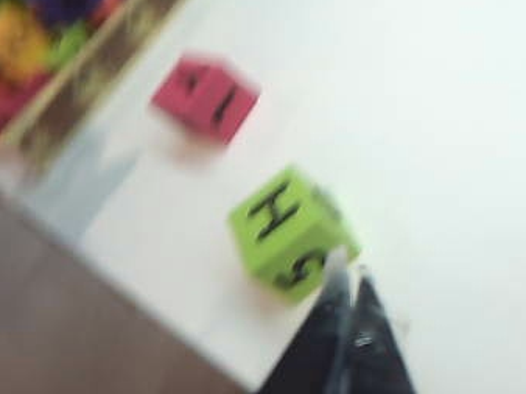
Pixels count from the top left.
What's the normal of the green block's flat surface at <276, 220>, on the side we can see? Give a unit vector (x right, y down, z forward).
[-0.57, -0.47, -0.67]
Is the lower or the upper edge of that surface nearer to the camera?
lower
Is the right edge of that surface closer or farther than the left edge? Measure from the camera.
closer
